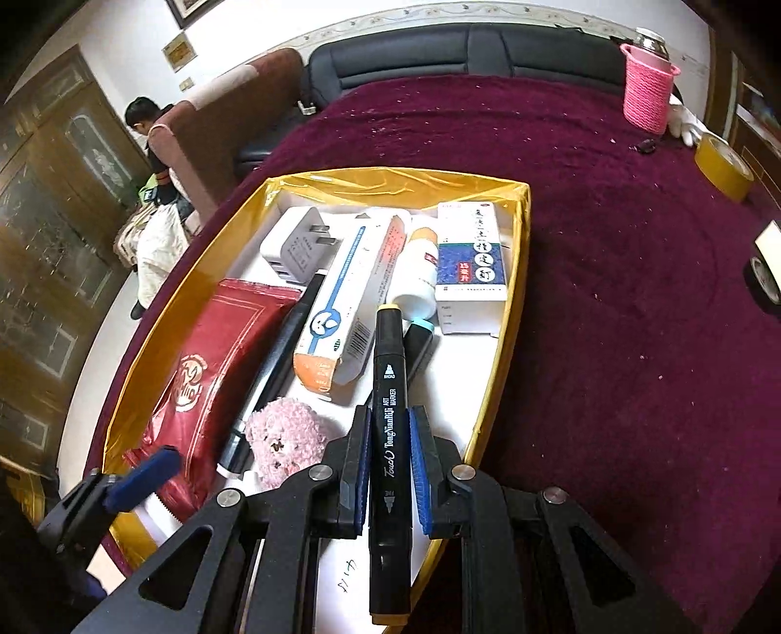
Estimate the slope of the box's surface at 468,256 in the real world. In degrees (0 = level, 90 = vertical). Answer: 2 deg.
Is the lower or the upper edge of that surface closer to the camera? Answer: The lower edge.
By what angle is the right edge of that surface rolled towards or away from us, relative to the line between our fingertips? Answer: Towards us by 16 deg.
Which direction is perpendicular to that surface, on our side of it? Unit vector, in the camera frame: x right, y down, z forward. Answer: [-0.25, -0.52, -0.82]
